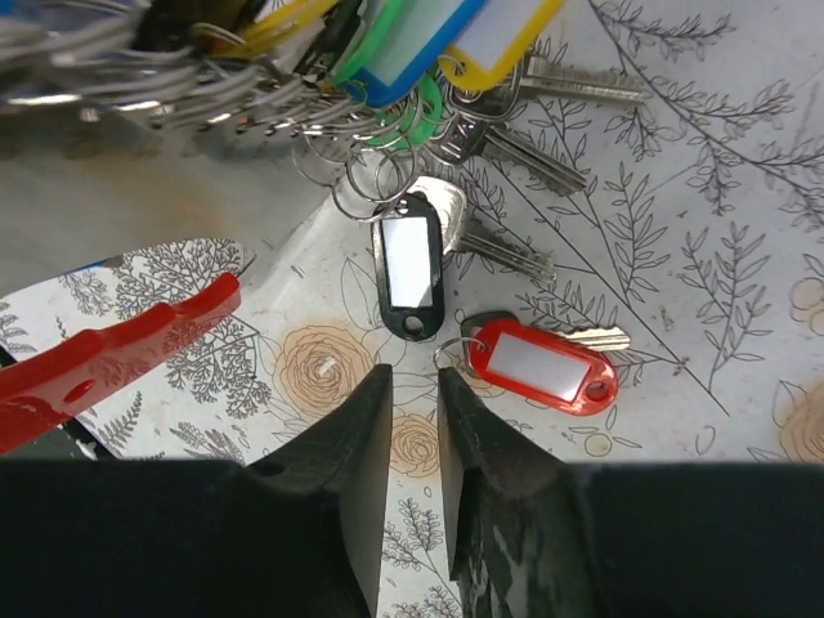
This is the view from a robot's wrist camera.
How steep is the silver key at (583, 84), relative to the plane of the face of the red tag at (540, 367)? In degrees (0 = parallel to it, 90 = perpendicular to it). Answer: 1 degree.
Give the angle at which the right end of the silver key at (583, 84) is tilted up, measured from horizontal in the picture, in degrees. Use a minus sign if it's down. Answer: -8
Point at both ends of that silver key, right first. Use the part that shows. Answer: (648, 94) and (521, 75)
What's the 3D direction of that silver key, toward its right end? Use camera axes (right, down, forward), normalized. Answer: x=0.98, y=0.19, z=-0.11
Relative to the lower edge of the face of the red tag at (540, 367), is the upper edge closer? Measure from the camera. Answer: Yes.
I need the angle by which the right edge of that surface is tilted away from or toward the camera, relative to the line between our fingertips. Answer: Toward the camera by 9 degrees.
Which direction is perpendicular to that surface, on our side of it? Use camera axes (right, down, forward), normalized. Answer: x=-0.17, y=0.23, z=-0.96
